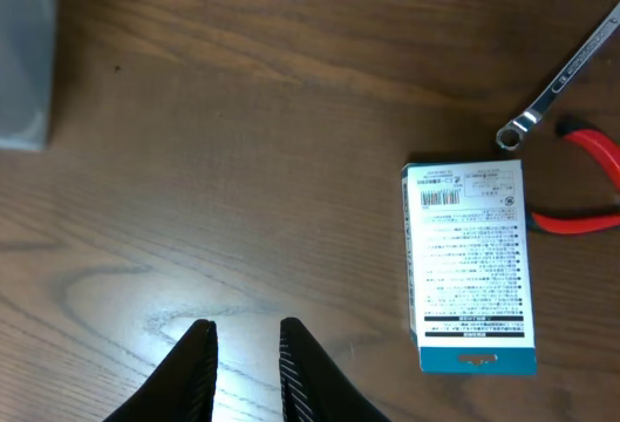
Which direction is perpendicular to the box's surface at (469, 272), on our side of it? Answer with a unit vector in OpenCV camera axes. [0.00, -0.03, -1.00]
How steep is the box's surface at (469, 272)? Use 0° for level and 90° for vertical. 1°.
